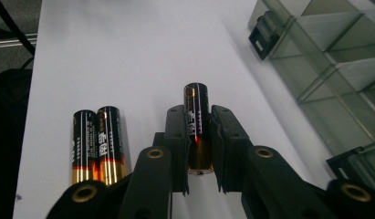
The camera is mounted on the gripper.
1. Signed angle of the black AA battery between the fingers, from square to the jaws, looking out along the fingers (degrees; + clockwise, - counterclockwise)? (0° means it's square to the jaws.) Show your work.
Ends: upper (195, 83); lower (201, 174)
Axis, lower to upper (right, down, forward): x=-0.05, y=-0.91, z=0.41
Fingers: x=-0.03, y=-0.29, z=0.95
Result: -3
